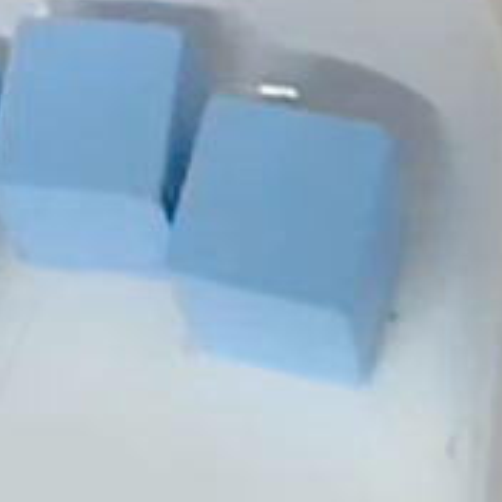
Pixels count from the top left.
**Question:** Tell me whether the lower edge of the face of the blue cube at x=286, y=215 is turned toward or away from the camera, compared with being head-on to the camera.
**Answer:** toward

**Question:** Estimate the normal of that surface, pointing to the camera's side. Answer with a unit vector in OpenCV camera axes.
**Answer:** (-0.12, -0.40, -0.91)

